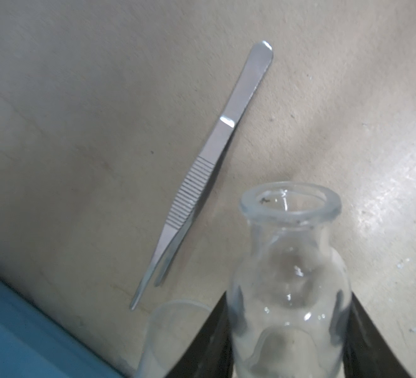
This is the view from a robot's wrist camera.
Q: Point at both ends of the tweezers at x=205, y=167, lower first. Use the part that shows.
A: x=135, y=311 and x=266, y=42
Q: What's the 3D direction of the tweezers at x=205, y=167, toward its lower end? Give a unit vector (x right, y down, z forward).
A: (-0.42, 0.85, 0.31)
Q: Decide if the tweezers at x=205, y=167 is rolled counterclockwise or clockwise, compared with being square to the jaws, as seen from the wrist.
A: clockwise
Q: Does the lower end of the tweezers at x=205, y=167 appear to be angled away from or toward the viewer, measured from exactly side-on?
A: away from the viewer
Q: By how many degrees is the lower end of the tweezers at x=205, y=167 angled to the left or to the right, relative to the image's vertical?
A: 26 degrees to the left
